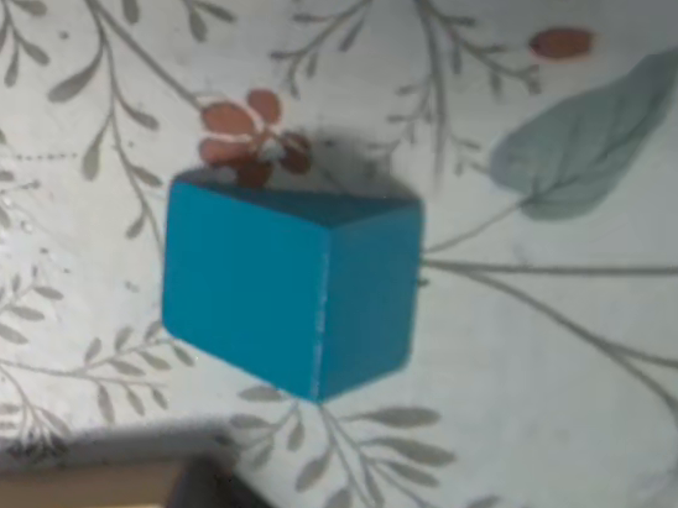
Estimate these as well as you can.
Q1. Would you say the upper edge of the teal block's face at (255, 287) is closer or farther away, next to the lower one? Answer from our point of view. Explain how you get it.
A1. Normal (right, down, forward): [-0.47, 0.18, -0.86]
Result: closer

